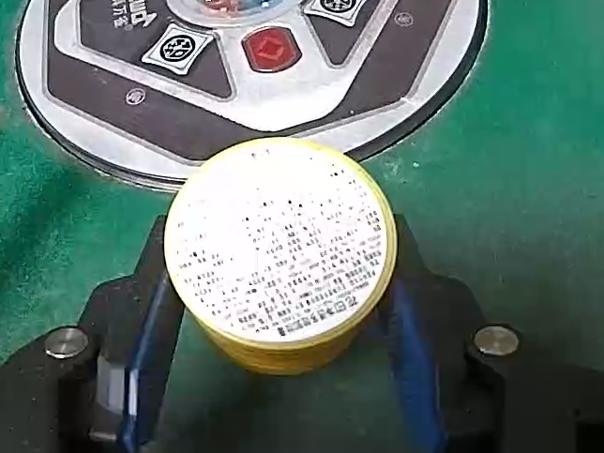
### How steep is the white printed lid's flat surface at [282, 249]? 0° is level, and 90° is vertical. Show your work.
Normal (right, down, forward): x=0.03, y=-0.41, z=-0.91
Up: x=-0.06, y=-0.44, z=-0.89
Result: 5°

